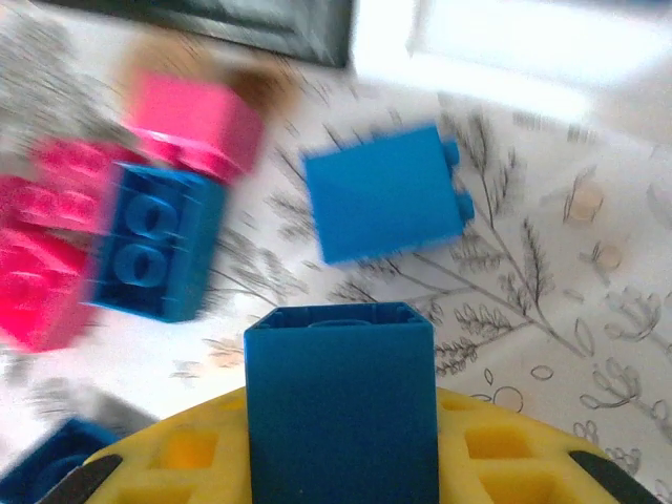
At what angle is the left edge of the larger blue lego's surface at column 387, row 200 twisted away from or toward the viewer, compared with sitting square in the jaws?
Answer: Away by 9°.
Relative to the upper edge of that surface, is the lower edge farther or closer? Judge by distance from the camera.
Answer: Closer.
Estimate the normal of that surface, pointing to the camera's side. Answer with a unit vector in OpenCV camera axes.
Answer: [-0.17, -0.08, -0.98]
